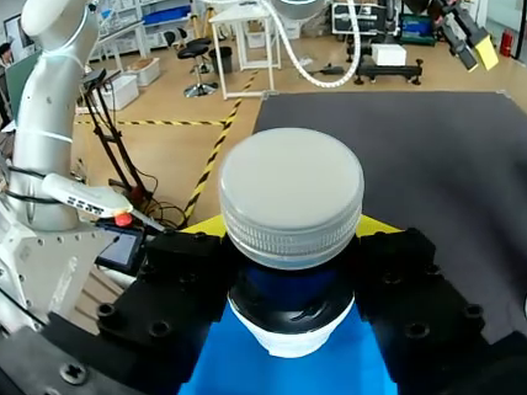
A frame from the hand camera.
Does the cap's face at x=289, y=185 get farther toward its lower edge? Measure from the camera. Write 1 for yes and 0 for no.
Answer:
0
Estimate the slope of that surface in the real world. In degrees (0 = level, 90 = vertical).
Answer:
13 degrees
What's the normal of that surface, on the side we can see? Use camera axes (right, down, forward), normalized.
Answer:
(-0.07, -0.48, -0.87)
